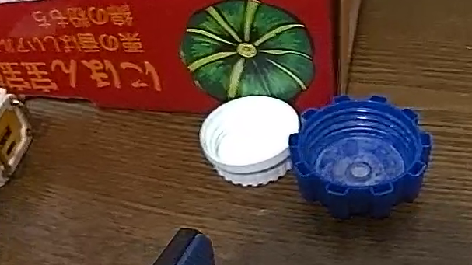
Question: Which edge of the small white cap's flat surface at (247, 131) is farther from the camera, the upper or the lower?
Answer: the upper edge

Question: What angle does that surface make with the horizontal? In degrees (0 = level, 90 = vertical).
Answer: 4°

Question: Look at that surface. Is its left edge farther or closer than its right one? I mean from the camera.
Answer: farther

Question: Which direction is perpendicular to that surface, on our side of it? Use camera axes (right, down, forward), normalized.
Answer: (-0.23, -0.67, -0.70)

